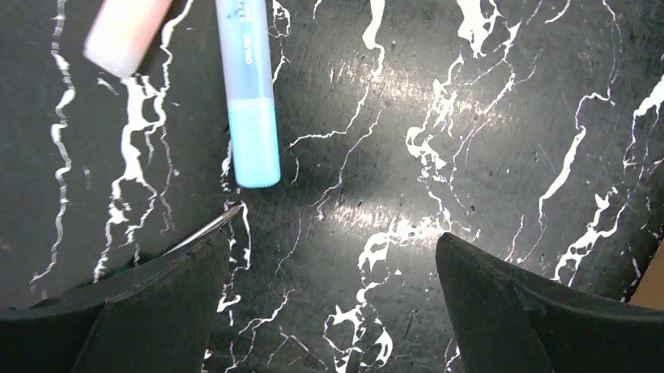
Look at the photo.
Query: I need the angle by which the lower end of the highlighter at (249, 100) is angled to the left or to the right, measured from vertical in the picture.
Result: 6° right.
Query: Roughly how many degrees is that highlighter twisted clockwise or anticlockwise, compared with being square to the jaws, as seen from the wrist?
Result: 4° anticlockwise.
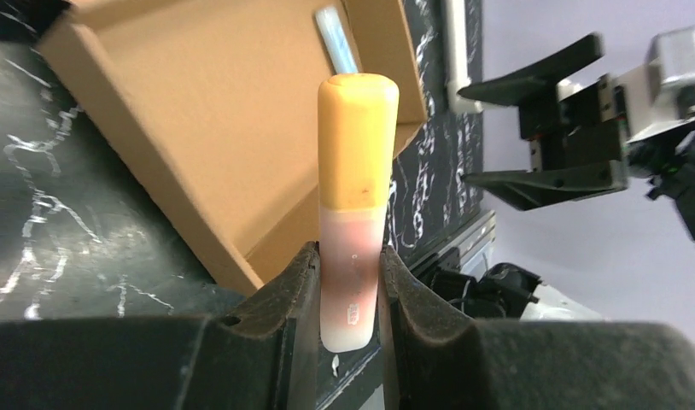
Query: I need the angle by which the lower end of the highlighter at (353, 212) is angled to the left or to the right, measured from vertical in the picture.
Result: 3° left.
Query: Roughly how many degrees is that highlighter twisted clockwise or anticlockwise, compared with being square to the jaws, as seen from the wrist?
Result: 3° clockwise.
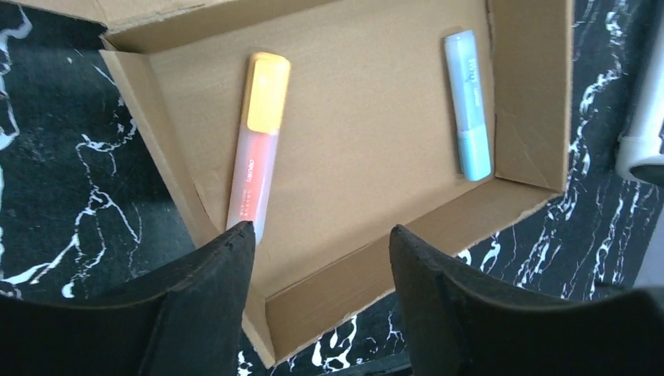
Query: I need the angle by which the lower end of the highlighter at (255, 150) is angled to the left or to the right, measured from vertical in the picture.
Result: 9° left.
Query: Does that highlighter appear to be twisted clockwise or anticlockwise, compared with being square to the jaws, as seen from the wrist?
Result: Clockwise.
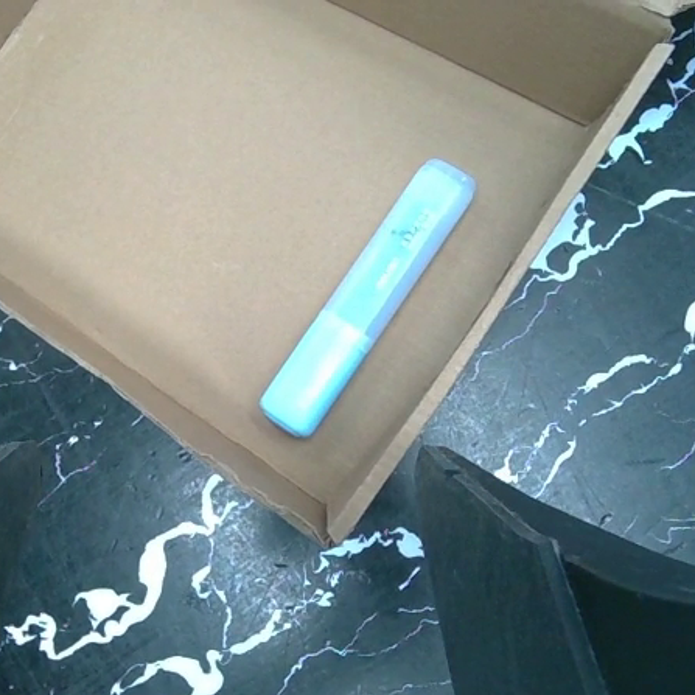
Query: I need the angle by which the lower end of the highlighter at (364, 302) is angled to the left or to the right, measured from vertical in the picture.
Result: 34° left.
